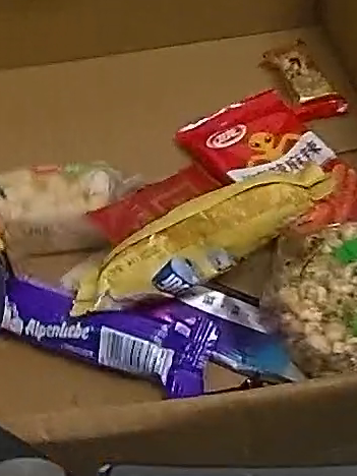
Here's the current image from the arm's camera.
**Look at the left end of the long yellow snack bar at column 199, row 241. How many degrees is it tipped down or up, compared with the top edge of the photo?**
down by 27°

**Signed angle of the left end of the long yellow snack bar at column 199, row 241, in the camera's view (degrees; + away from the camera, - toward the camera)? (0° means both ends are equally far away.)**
6

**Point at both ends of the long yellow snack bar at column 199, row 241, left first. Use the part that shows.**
column 67, row 306 and column 330, row 172

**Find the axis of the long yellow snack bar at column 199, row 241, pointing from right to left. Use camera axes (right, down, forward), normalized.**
(-0.88, 0.45, 0.12)

